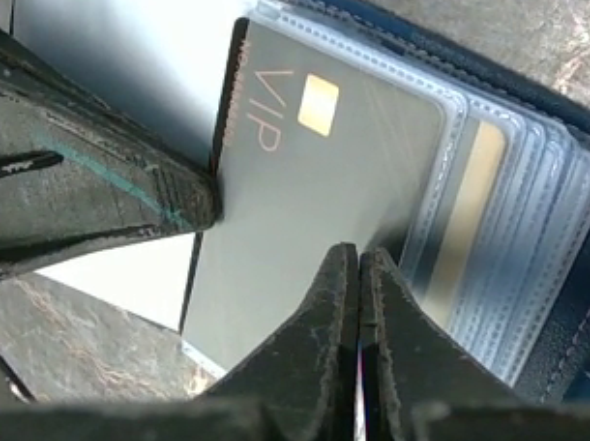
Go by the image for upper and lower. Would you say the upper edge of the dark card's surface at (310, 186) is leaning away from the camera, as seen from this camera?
no
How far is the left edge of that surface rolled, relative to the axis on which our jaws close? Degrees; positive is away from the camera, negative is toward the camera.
35
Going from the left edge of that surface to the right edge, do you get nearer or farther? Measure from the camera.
nearer
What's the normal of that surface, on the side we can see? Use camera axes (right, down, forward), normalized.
(-0.63, 0.26, -0.73)
